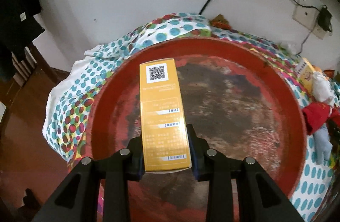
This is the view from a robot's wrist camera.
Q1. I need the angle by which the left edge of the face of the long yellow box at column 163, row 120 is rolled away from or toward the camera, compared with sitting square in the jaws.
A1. Away from the camera by 4°

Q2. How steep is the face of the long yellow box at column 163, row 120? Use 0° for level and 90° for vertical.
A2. 9°

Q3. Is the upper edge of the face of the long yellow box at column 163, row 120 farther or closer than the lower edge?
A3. Farther

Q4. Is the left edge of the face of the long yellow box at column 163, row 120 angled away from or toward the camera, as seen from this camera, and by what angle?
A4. Away from the camera by 5°

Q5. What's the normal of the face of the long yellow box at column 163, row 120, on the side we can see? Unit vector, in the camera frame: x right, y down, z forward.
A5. [-0.04, -0.30, -0.95]

